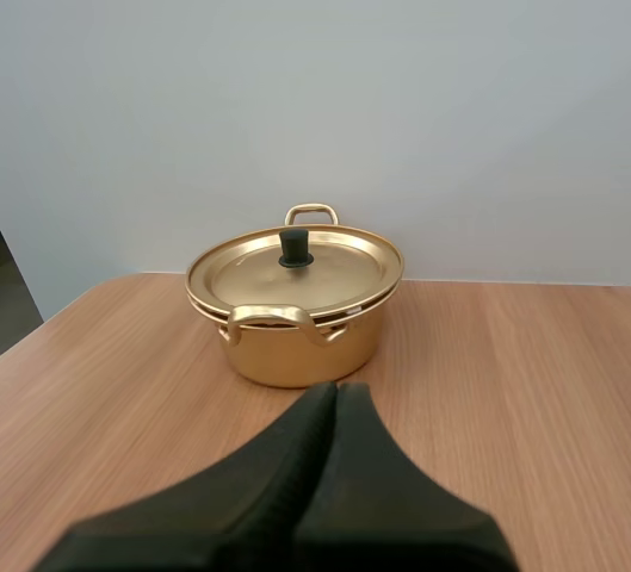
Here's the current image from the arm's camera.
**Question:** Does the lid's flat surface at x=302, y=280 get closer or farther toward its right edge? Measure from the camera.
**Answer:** closer

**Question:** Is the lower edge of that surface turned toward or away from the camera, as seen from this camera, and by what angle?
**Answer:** 65 degrees toward the camera

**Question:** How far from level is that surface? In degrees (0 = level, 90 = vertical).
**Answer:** 2 degrees

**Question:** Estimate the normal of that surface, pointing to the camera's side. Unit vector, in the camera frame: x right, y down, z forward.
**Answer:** (-0.08, -0.90, -0.44)

